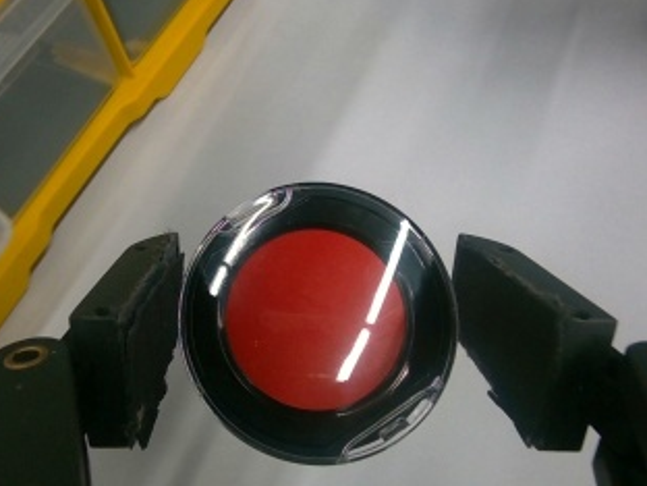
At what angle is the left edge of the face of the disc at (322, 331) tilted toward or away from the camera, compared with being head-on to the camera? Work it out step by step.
Normal (right, down, forward): [0.10, -0.28, -0.95]
Result: toward by 6°

